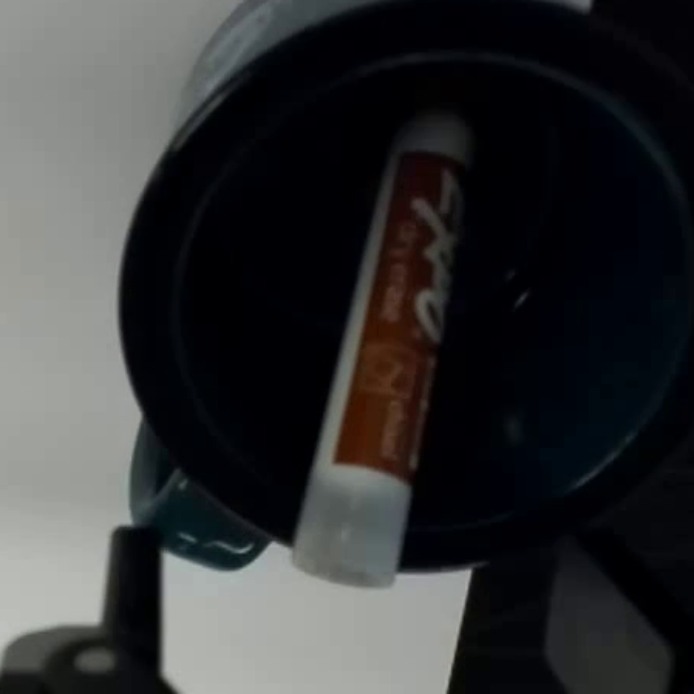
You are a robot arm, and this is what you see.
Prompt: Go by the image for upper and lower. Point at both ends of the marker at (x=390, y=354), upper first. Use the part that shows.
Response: (x=441, y=111) and (x=341, y=583)

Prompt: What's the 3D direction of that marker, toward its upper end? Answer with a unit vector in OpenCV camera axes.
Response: x=0.19, y=-0.90, z=0.38

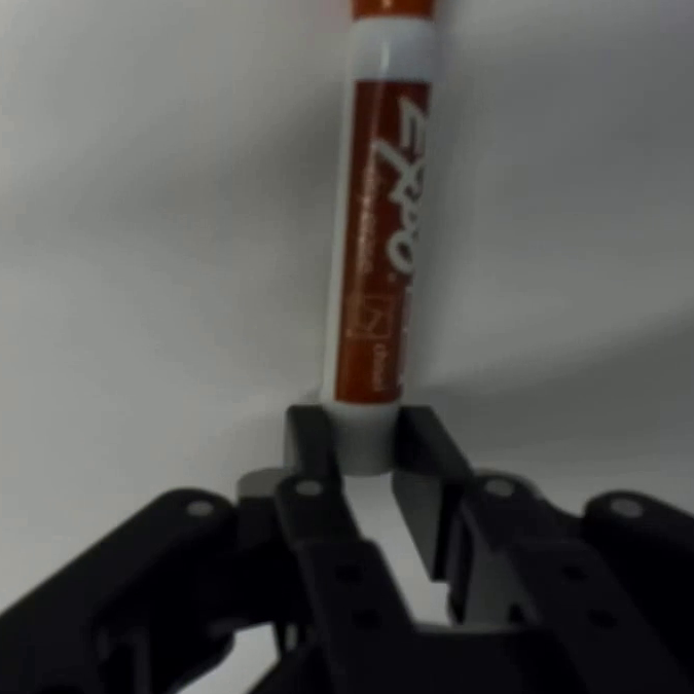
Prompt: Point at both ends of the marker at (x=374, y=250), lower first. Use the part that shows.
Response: (x=354, y=475) and (x=396, y=0)

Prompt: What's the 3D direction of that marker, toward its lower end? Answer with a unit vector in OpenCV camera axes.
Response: x=-0.08, y=0.98, z=0.20

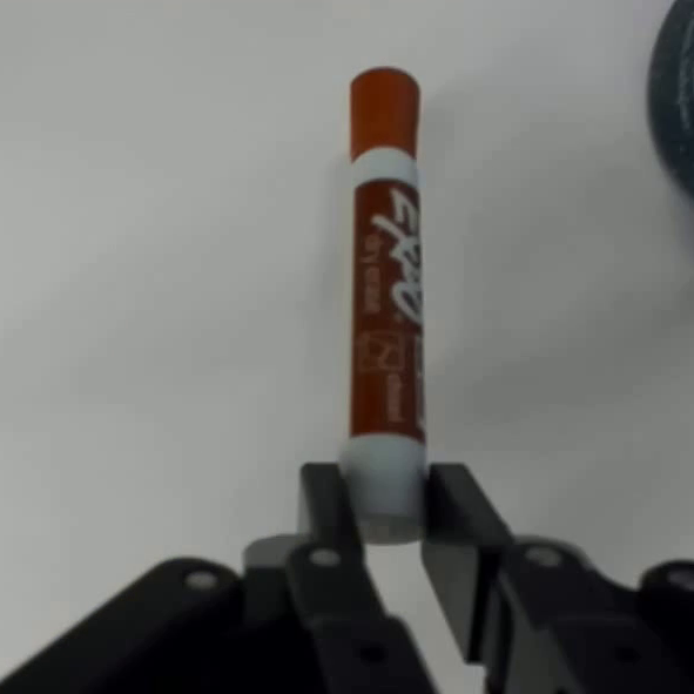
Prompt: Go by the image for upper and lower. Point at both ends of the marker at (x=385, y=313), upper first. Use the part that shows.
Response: (x=383, y=68) and (x=387, y=543)

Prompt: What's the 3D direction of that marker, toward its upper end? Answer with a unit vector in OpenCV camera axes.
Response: x=0.00, y=-0.89, z=0.46

